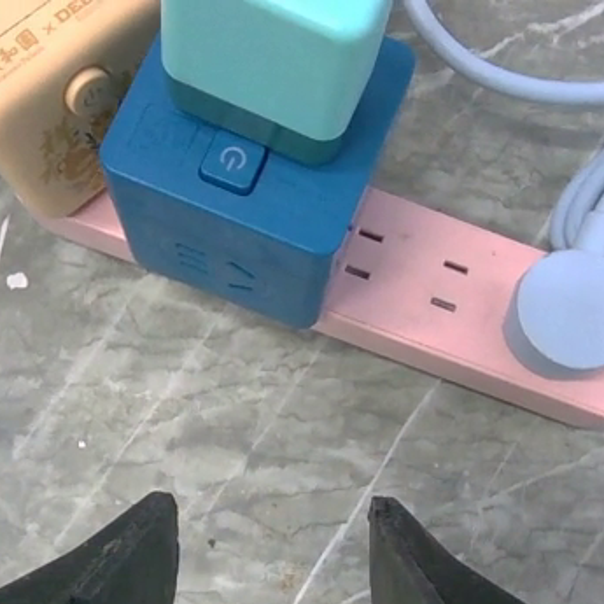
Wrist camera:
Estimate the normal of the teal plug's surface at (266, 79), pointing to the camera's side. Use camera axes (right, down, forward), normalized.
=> [-0.32, 0.85, -0.42]
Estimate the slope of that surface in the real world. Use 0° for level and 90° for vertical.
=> 77°
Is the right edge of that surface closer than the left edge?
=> Yes
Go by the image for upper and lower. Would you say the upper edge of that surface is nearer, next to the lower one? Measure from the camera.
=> Yes
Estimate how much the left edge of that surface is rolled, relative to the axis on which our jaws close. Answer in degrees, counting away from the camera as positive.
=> 19
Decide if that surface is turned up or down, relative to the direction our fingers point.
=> Down
